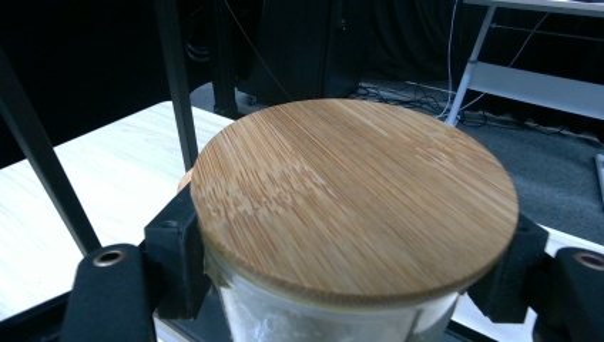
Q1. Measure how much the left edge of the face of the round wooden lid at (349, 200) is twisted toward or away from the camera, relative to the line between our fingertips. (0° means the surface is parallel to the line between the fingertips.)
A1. 0 degrees

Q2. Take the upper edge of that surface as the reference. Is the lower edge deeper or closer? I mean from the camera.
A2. Closer

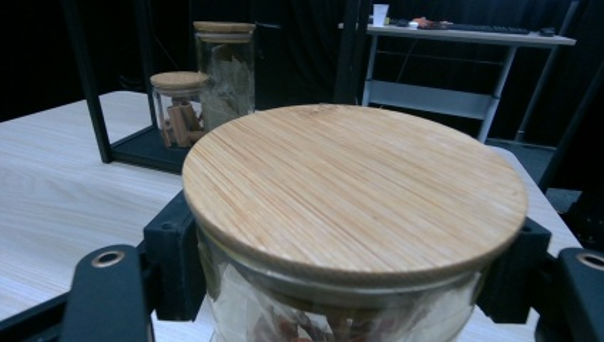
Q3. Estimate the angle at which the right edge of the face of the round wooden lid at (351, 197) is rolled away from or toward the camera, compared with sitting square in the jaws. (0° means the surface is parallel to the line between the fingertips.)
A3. Away from the camera by 1 degree

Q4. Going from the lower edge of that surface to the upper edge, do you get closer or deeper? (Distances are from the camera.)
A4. Deeper

